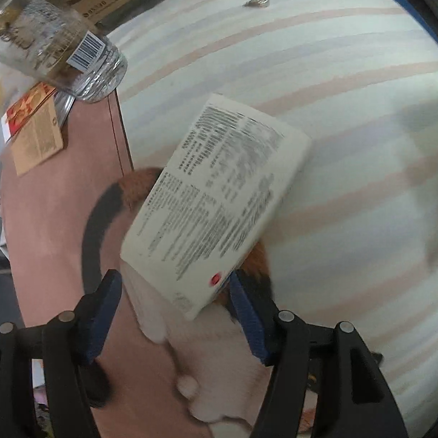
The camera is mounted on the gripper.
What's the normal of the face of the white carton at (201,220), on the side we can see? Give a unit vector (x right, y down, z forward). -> x=-0.26, y=-0.10, z=-0.96
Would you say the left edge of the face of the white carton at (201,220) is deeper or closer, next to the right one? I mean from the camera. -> Deeper
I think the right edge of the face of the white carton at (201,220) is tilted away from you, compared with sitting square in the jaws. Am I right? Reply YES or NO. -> NO
